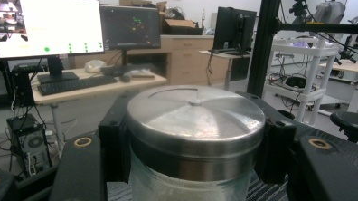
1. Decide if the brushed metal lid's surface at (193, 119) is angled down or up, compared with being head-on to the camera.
Up
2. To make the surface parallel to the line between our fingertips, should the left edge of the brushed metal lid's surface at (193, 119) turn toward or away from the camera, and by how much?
Turn it away from the camera by 1°
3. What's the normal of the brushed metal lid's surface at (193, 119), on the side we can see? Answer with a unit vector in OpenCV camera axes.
(0.04, -0.91, -0.40)
